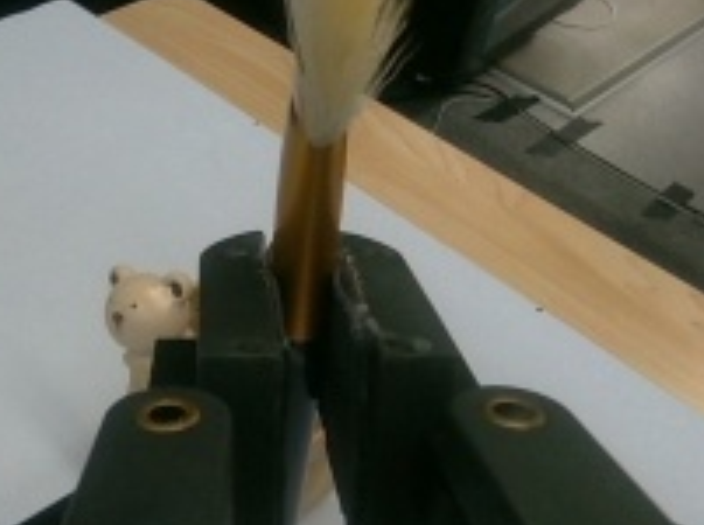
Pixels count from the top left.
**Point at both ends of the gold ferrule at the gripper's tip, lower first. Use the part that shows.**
(300, 341) and (317, 111)

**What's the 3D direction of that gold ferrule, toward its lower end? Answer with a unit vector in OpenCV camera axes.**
[-0.09, 0.92, 0.37]

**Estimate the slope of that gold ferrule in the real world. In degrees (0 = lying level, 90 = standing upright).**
67°.

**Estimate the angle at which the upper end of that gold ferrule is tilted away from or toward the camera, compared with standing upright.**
23° away.

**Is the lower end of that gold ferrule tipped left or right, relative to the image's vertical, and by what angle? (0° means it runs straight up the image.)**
4° left.

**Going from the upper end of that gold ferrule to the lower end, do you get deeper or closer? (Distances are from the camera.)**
Deeper.

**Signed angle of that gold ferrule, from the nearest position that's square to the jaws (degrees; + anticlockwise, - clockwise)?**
-1

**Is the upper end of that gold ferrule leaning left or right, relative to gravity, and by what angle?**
4° left.

